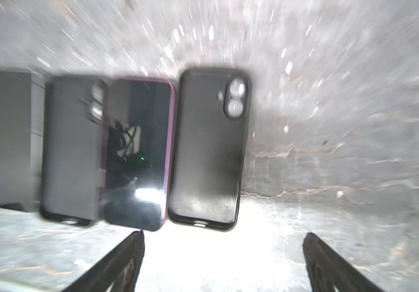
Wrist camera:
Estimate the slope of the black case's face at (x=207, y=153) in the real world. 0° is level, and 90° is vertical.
1°.
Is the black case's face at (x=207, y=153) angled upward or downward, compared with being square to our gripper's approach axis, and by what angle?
Up by 25°.
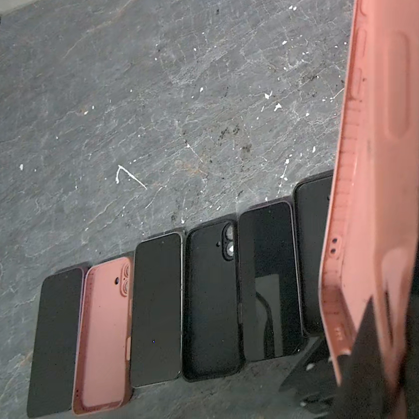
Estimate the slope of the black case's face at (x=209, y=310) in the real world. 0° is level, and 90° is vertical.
0°.
